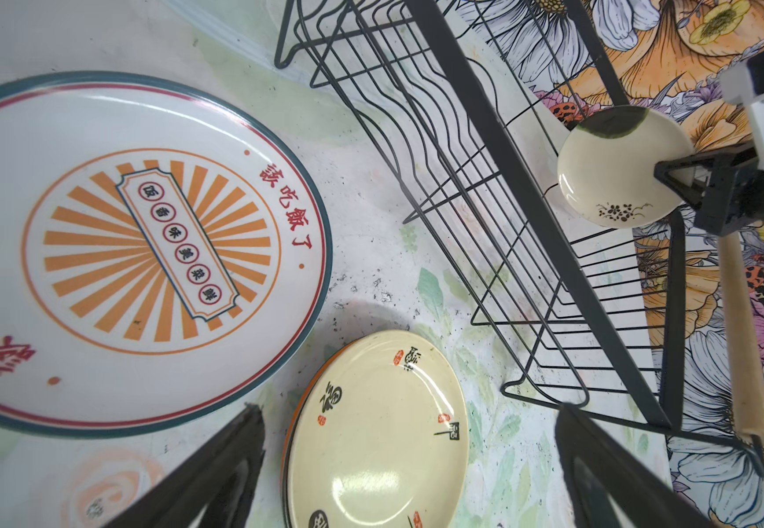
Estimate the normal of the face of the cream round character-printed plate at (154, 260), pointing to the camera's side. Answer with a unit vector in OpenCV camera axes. (0.51, -0.22, -0.83)
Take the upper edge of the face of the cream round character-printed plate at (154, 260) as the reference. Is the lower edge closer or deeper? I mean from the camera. closer
